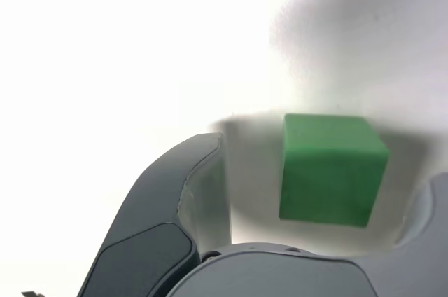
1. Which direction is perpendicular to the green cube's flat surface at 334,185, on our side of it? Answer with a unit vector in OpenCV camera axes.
x=-0.11, y=0.39, z=-0.91
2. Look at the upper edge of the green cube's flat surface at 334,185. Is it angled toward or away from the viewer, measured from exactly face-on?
Toward the viewer.
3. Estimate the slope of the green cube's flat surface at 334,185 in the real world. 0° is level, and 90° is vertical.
6 deg.
